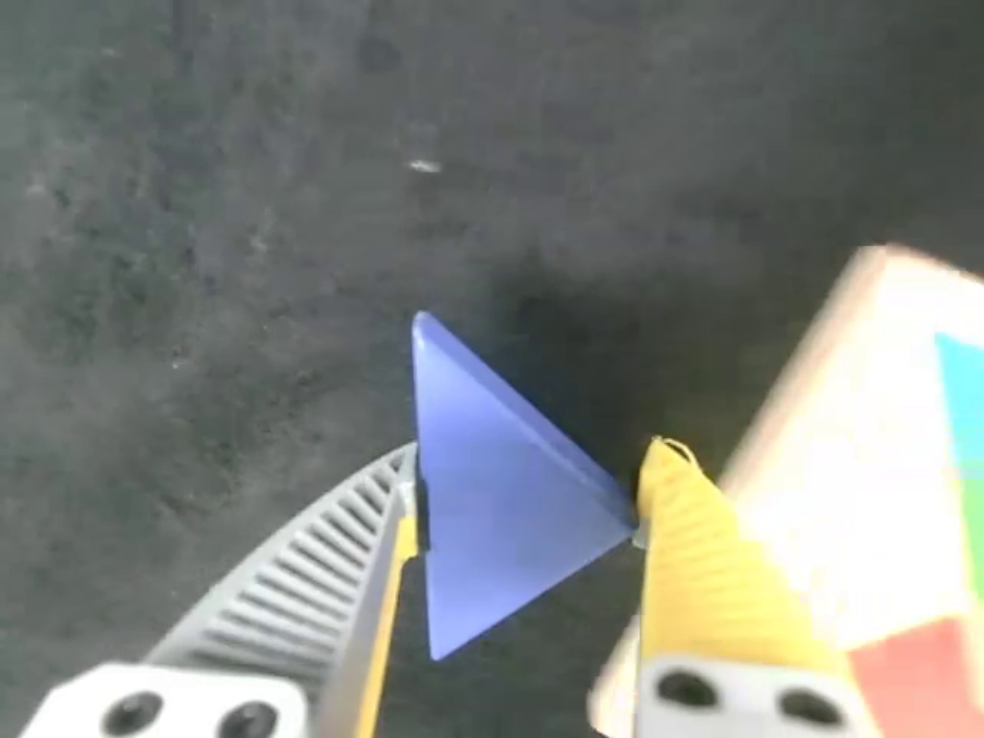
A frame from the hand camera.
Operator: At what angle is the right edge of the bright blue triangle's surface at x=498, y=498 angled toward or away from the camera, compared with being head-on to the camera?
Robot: Toward the camera by 4 degrees.
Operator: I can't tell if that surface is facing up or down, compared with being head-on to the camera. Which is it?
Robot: Down.
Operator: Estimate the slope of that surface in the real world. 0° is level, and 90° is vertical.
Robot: 6 degrees.
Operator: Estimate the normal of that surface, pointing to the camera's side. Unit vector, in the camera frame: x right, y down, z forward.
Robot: (-0.07, 0.44, -0.90)
